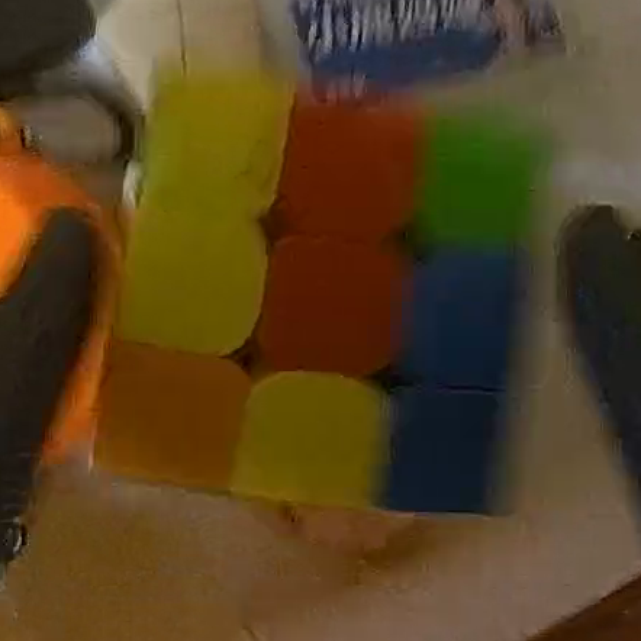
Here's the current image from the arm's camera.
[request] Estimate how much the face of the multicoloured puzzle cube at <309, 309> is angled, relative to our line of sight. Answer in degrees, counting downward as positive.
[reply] 1
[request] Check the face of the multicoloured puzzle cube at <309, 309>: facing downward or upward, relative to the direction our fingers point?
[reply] upward
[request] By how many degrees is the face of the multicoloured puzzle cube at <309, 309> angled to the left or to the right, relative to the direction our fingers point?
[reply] 4 degrees to the right
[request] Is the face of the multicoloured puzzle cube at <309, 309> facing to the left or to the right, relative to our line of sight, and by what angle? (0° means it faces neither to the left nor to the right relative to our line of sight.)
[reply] 4 degrees to the right
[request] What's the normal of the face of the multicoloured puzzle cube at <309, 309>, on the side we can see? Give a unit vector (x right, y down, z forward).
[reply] x=0.08, y=0.03, z=-1.00
